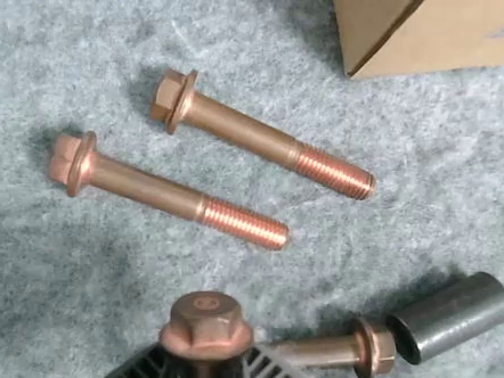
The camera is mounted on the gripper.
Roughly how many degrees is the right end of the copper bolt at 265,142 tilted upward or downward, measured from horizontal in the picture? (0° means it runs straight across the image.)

downward by 25°

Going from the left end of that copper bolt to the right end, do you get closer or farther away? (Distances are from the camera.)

farther away

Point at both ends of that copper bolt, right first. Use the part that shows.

374,191 and 156,91

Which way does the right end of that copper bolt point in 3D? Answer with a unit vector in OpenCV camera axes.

x=0.90, y=0.39, z=0.21

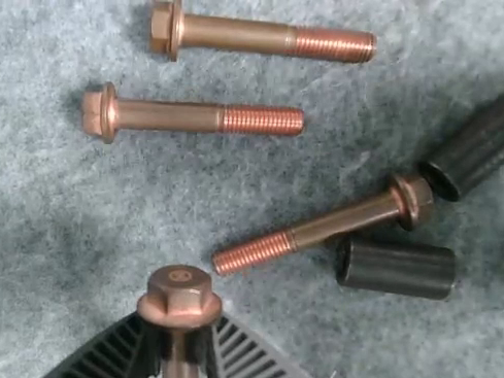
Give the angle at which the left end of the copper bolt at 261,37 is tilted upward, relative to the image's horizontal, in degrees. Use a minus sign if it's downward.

6

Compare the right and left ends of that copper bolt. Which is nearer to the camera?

the left end

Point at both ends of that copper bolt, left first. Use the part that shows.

151,25 and 375,50

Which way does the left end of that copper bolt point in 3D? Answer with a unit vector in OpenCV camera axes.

x=-0.98, y=-0.11, z=-0.17

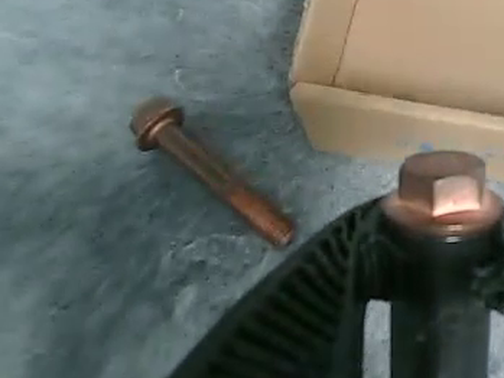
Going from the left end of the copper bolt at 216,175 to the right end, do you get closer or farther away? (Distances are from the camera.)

closer

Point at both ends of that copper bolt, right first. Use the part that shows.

291,239 and 136,107

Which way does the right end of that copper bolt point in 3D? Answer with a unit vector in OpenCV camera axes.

x=0.71, y=0.63, z=-0.31

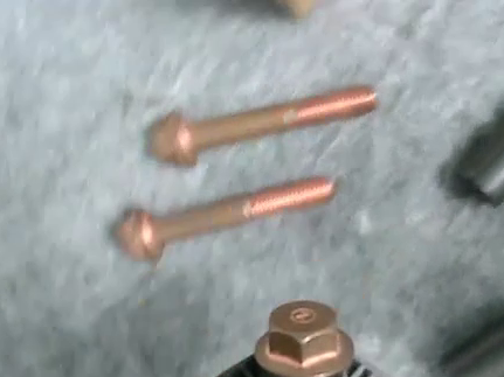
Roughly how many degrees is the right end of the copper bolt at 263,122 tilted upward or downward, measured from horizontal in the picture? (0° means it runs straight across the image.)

upward by 12°

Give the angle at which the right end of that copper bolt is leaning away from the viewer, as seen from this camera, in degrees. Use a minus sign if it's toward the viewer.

-4

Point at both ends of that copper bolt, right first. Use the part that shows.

375,97 and 150,146

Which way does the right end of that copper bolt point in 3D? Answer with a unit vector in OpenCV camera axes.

x=0.97, y=-0.21, z=-0.12

